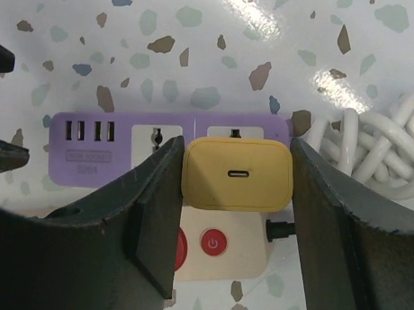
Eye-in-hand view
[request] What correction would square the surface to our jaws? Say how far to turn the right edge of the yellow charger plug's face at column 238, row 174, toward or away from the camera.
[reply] 0°.
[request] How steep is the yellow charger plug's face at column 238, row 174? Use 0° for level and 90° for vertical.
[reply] 19°.
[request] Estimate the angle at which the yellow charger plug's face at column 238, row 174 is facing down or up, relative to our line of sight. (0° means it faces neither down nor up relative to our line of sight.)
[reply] 7° up.
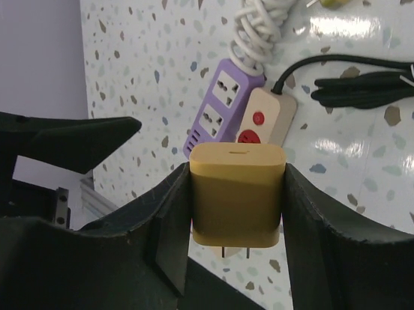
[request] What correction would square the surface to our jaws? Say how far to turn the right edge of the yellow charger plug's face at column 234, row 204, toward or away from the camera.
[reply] Turn it 2° away from the camera.
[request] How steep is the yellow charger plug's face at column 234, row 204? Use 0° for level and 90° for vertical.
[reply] 36°.
